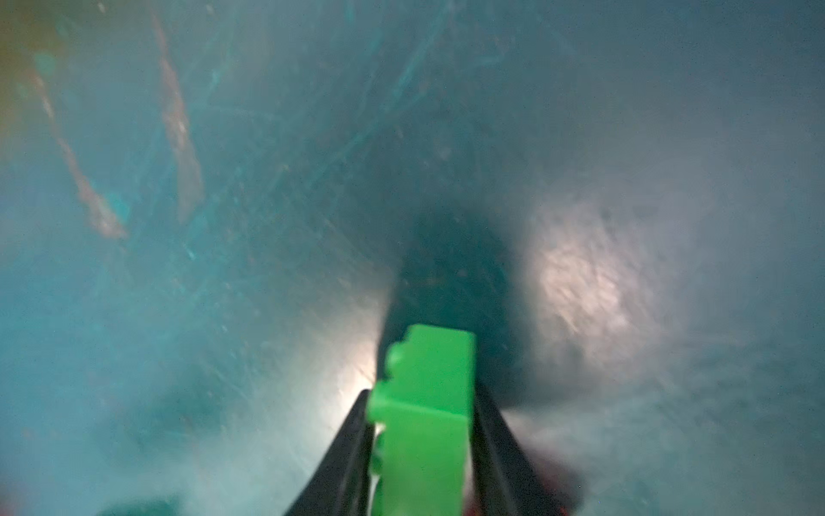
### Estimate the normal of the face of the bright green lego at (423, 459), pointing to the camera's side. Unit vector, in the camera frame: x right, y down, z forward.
(-0.16, 0.27, -0.95)

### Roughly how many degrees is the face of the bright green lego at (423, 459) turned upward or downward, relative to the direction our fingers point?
upward by 14°

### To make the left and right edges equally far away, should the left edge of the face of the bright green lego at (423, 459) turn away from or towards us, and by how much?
turn it towards us by 11°

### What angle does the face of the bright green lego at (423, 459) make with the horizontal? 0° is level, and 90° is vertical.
2°

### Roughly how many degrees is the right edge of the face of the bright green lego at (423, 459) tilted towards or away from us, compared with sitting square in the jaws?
towards us by 10°

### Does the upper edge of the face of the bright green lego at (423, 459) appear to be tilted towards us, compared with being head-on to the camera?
yes

